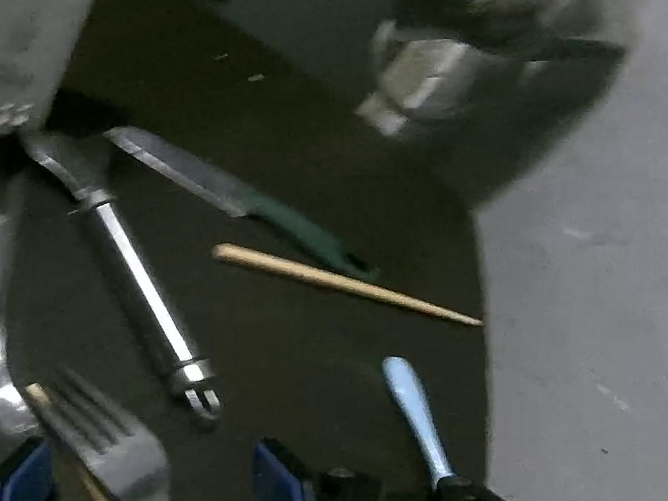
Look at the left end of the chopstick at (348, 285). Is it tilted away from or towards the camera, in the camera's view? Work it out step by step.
Ends: left (213, 249); right (481, 325)
Axis, right to left (right, down, forward): [-0.73, -0.23, -0.64]
Result: towards
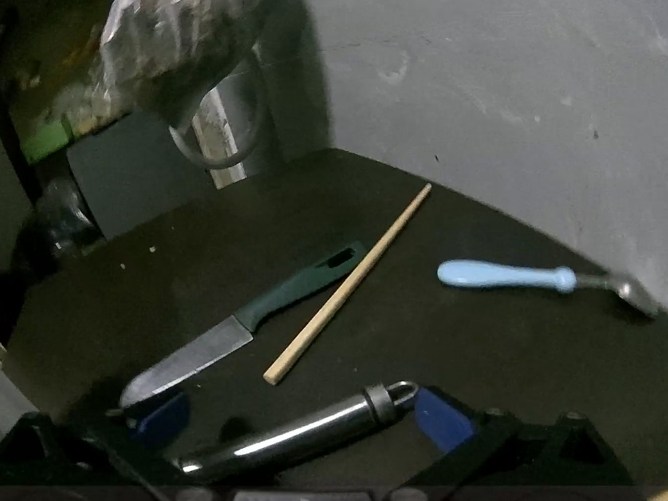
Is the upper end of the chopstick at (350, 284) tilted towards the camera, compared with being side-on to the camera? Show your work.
Ends: upper (431, 184); lower (268, 383)
Axis, lower to upper (right, down, forward): [0.51, -0.53, 0.67]
Result: no
